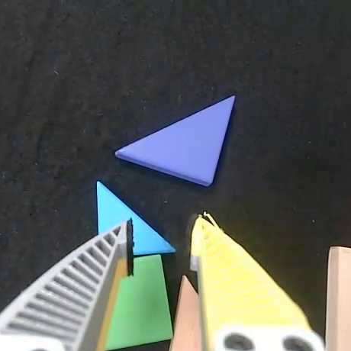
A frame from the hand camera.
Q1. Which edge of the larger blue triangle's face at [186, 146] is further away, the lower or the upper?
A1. Upper

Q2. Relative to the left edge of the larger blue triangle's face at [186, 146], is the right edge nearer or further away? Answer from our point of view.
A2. Further away

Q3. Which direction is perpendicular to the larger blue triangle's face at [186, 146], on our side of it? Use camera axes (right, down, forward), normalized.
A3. (0.14, -0.23, -0.96)

